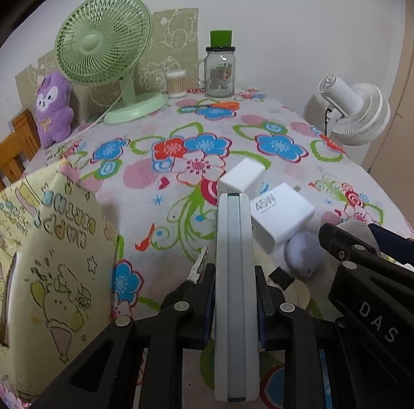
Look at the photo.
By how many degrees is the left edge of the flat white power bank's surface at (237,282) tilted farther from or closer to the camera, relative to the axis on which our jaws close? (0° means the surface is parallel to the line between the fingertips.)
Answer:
Farther by 3°
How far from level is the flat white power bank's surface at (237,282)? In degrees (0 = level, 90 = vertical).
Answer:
4°
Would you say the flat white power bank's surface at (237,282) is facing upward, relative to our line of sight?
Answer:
Yes
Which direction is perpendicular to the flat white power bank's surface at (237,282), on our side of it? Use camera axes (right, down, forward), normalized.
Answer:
[-0.13, -0.69, -0.71]
